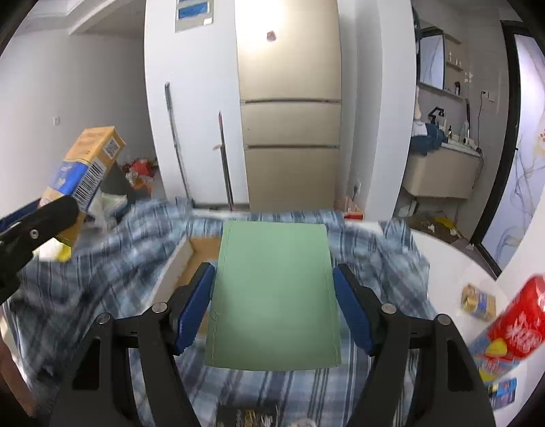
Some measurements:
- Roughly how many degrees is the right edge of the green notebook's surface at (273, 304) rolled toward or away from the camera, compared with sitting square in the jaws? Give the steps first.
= Normal (right, down, forward): [0.05, -0.66, -0.75]
Line between the fingertips: [1.00, 0.00, 0.01]
Result: Away by 3°
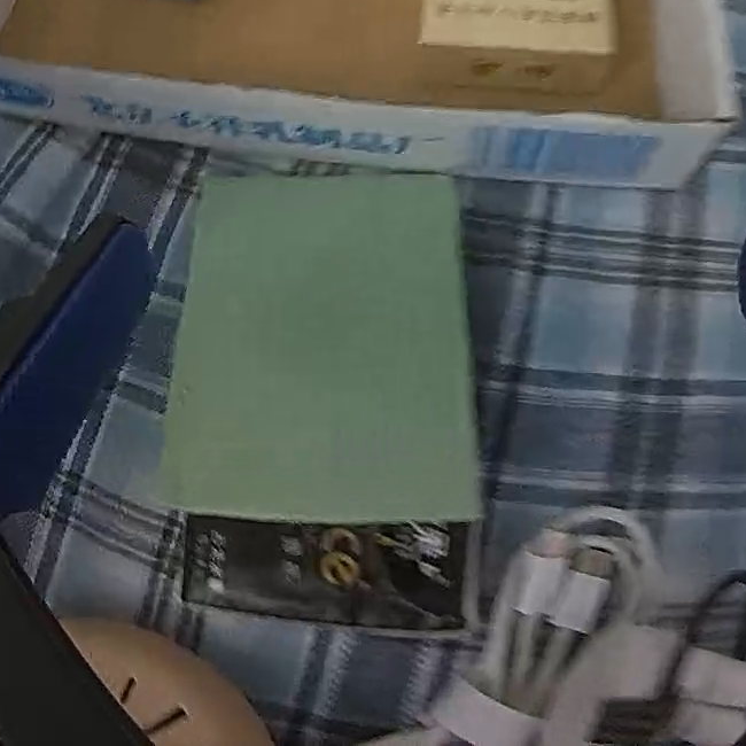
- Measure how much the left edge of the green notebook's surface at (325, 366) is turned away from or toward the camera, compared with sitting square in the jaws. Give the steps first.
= Normal (right, down, forward): [-0.06, -0.35, -0.93]
Line between the fingertips: [1.00, 0.02, -0.08]
Result: Toward by 1°
